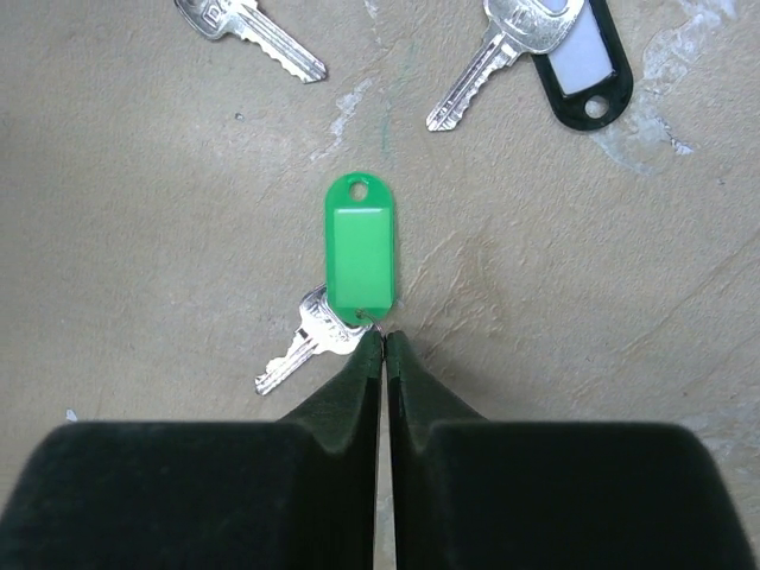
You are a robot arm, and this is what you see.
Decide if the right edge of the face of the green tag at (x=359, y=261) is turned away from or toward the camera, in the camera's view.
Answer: toward
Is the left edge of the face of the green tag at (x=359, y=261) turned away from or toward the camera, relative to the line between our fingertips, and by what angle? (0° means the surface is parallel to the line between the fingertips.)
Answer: away by 7°
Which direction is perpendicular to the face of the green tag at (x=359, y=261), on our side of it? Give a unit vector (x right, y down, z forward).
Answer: x=-0.13, y=0.12, z=-0.98
